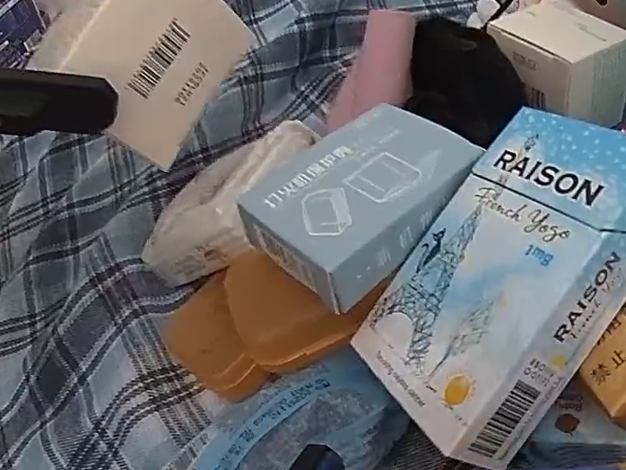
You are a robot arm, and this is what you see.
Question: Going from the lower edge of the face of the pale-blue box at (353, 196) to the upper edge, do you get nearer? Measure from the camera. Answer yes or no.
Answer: No.

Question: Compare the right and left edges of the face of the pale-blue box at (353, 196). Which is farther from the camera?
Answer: Left.

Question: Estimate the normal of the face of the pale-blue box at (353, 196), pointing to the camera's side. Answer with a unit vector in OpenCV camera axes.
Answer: x=-0.25, y=-0.67, z=-0.70

